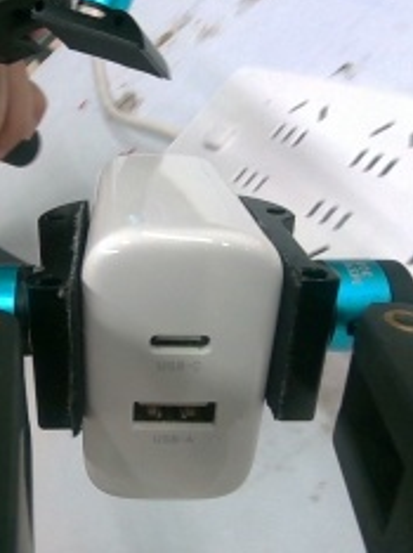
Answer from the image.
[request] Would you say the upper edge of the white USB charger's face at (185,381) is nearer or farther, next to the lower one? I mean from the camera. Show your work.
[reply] Normal (right, down, forward): (0.14, 0.38, -0.91)
Result: nearer
